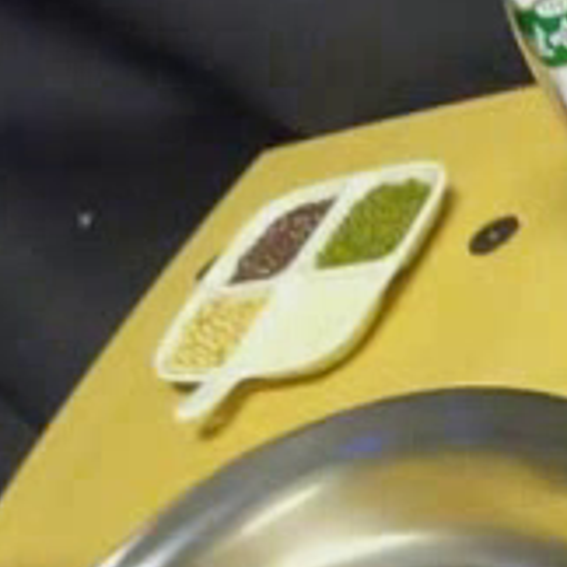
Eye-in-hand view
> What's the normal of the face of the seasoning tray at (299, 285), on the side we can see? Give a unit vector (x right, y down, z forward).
x=-0.57, y=-0.71, z=-0.42
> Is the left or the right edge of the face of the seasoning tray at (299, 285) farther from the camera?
left
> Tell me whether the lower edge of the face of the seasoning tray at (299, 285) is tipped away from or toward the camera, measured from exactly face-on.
toward
